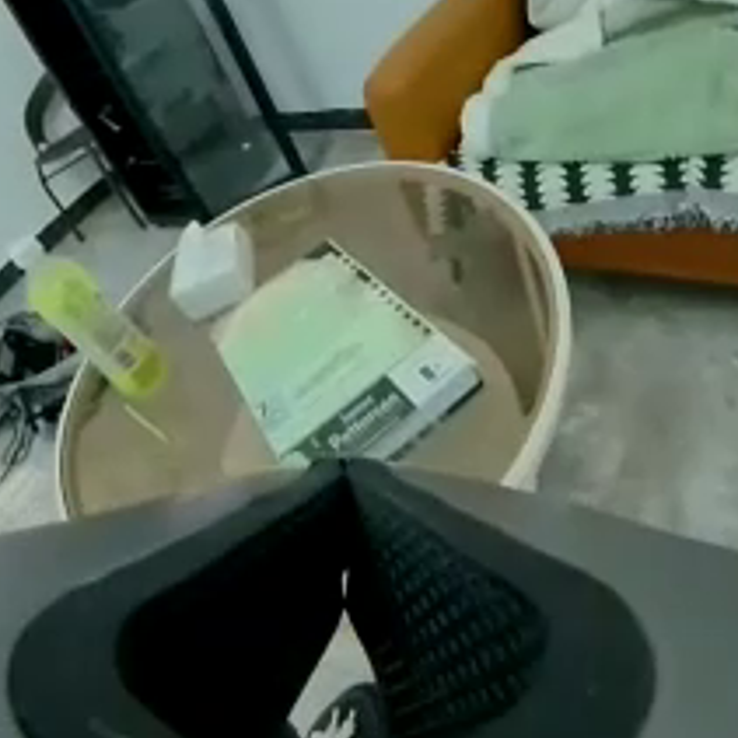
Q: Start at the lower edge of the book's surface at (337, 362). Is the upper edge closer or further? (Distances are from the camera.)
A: further
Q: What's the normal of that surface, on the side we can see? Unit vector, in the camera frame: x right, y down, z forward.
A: [-0.35, -0.55, -0.76]
